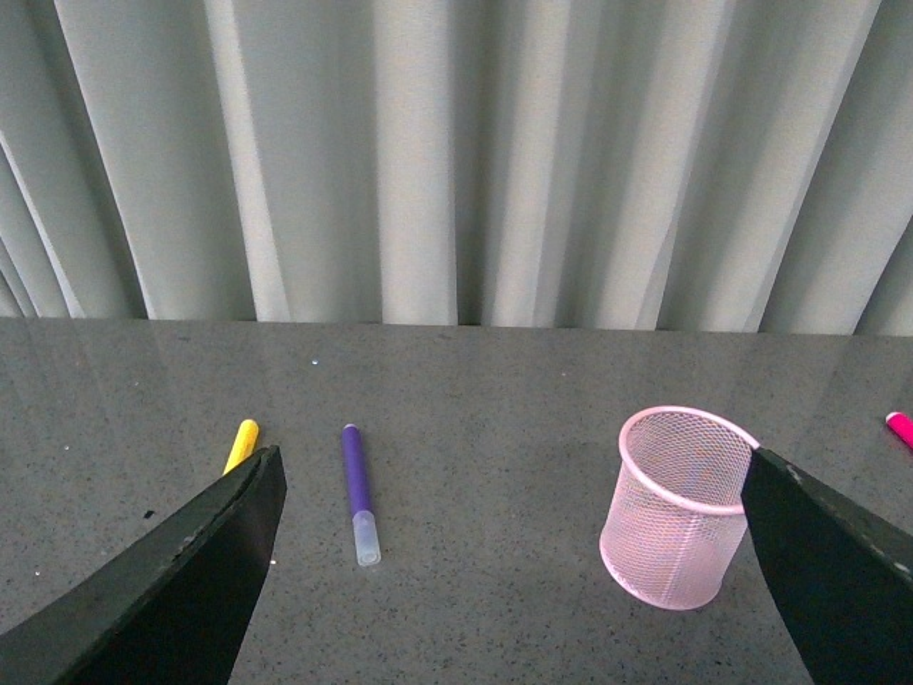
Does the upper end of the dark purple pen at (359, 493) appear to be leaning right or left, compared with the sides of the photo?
Left.
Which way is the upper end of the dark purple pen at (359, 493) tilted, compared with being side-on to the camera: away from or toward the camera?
Away.
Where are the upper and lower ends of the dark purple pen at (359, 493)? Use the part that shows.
(349, 424) and (369, 565)
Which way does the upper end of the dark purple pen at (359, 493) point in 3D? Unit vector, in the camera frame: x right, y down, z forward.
[-0.24, -0.53, 0.81]
